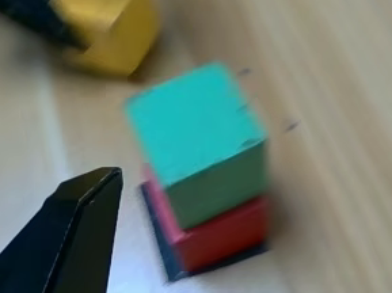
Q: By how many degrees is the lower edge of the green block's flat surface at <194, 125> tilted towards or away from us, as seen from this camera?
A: towards us by 35°
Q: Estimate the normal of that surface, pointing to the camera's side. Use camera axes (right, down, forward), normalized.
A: x=-0.13, y=-0.54, z=-0.83
